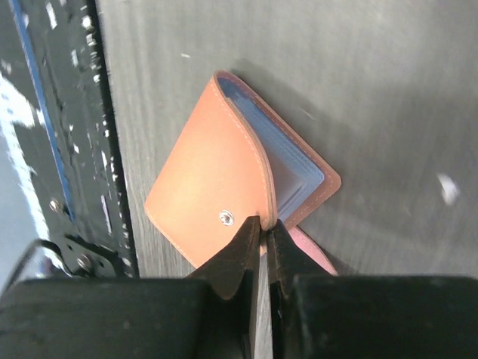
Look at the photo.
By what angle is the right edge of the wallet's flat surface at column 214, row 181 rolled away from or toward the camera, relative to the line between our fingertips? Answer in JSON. {"direction": "toward", "degrees": 32}
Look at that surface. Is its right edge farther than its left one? nope
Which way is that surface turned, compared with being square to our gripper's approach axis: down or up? up
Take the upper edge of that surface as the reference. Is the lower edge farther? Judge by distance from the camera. yep
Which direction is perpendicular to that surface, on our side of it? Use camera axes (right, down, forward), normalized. (-0.59, 0.33, -0.74)
